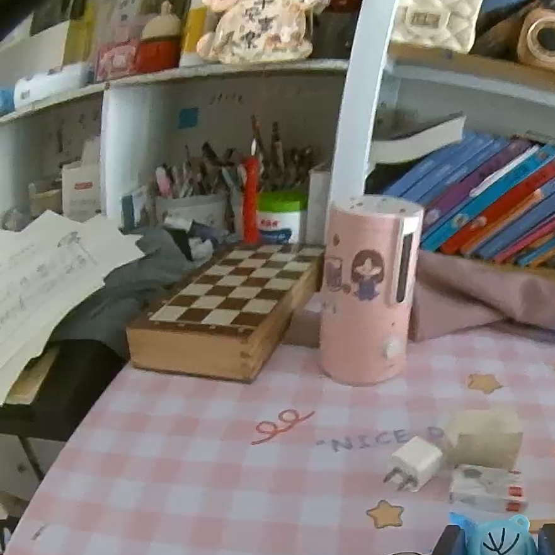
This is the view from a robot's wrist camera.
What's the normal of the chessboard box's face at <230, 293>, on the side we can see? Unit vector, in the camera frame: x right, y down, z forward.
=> (-0.02, -0.94, -0.35)
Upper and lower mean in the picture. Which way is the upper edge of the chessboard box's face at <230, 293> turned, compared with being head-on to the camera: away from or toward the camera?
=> Away
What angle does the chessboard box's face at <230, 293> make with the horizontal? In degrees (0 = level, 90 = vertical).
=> 1°
